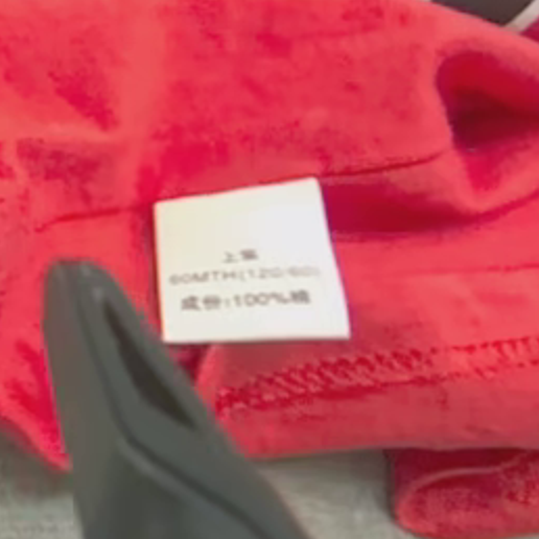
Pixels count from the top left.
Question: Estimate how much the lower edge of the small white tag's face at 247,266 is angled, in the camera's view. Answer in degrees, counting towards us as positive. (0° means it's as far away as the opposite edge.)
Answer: 40

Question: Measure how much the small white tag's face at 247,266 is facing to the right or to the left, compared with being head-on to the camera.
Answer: Right by 2°.

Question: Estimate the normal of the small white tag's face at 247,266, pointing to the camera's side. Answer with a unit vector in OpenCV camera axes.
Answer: x=0.04, y=-0.64, z=-0.77

